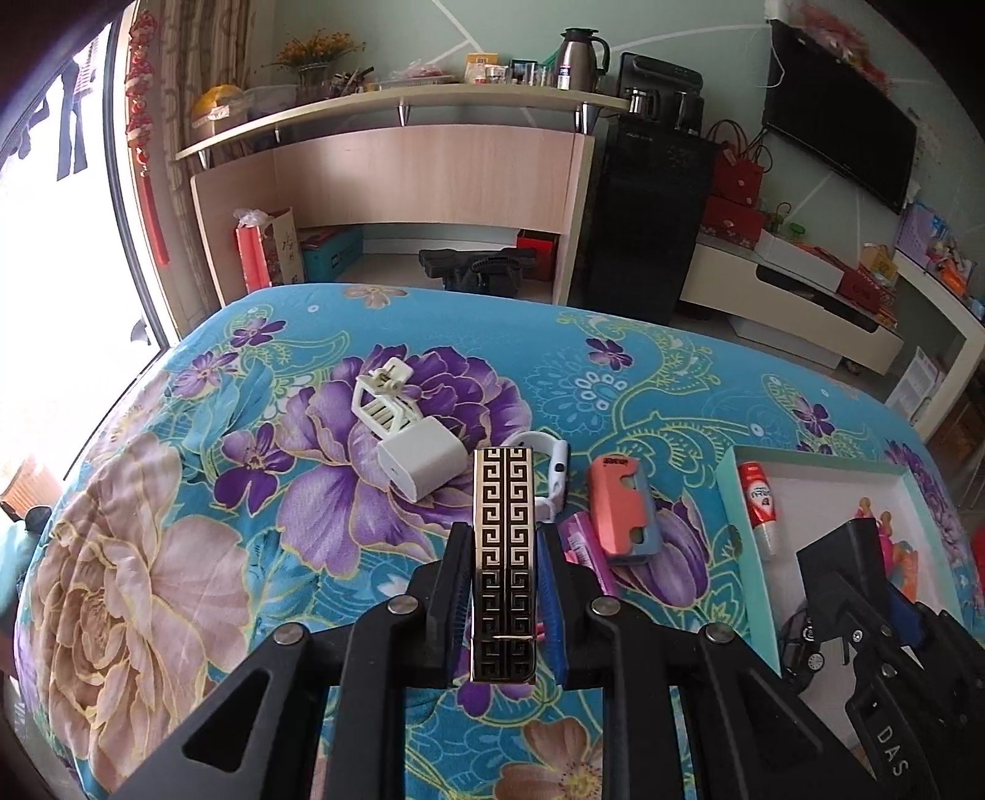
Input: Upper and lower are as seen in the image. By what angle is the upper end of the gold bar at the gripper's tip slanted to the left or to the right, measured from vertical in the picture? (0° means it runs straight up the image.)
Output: to the right by 1 deg
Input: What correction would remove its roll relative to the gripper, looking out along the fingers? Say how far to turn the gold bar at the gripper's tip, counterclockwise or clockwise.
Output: turn it counterclockwise by 1 deg
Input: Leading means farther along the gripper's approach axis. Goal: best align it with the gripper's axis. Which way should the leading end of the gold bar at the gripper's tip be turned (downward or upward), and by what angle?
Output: turn it downward by 51 deg
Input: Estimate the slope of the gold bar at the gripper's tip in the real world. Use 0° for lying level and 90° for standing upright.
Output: 19 deg
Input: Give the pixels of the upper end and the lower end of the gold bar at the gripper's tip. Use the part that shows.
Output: column 505, row 447 and column 502, row 683
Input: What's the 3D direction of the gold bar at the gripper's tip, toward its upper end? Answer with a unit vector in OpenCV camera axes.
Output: (0.02, -0.88, 0.48)
